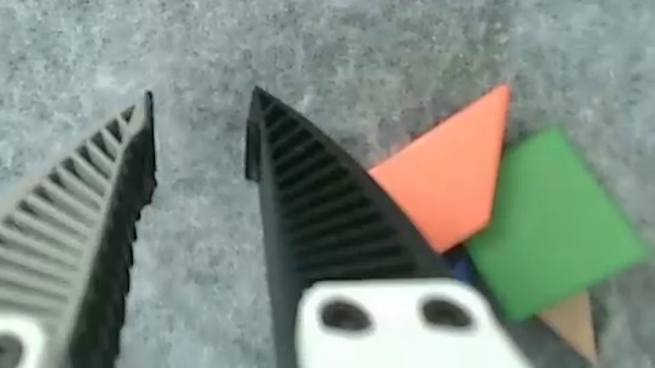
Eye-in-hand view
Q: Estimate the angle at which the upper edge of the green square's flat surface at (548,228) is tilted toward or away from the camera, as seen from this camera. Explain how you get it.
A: Normal (right, down, forward): x=-0.16, y=-0.10, z=-0.98
Result: Away by 3 degrees
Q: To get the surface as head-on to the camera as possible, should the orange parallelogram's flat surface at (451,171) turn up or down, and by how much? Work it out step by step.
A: Normal (right, down, forward): x=-0.26, y=-0.10, z=-0.96
Result: Turn it down by 7 degrees
